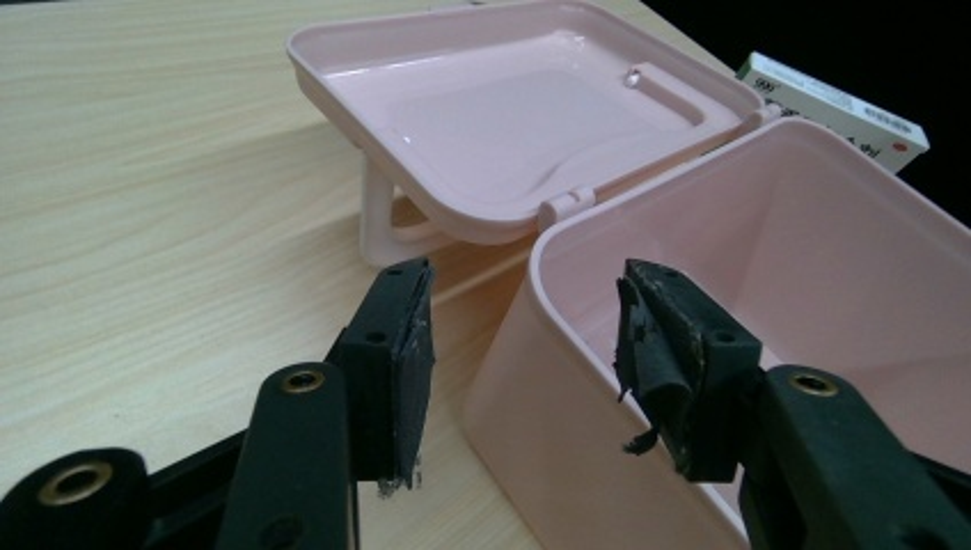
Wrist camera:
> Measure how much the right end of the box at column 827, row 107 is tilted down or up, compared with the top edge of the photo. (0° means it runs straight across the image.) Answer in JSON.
{"direction": "down", "degrees": 26}
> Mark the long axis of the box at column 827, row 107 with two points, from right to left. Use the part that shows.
column 922, row 153 and column 743, row 65
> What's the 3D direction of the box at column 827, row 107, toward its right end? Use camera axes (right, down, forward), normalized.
[0.88, 0.47, -0.06]
